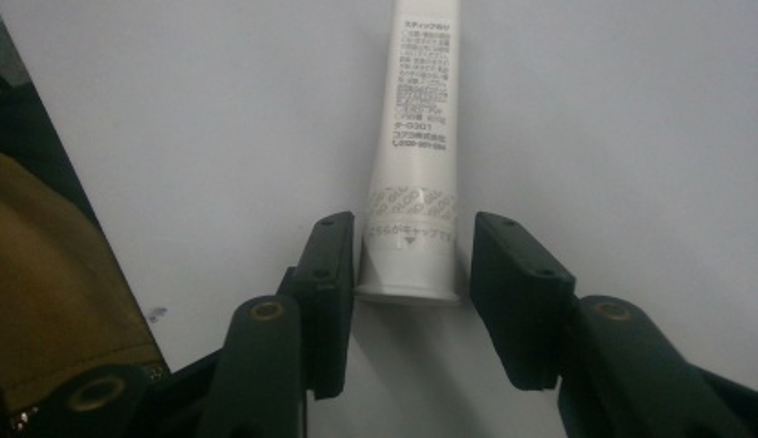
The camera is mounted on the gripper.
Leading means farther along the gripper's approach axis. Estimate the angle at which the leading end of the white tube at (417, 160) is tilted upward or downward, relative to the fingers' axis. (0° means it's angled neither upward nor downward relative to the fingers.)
56 deg upward
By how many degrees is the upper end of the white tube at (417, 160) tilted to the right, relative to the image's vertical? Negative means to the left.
5
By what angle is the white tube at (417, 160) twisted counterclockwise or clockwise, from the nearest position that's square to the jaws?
8 deg clockwise
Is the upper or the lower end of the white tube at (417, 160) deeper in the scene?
The upper end
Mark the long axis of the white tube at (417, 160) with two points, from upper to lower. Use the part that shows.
(431, 0) and (404, 304)
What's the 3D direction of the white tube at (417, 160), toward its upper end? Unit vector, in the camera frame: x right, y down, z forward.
x=0.11, y=-0.96, z=0.27
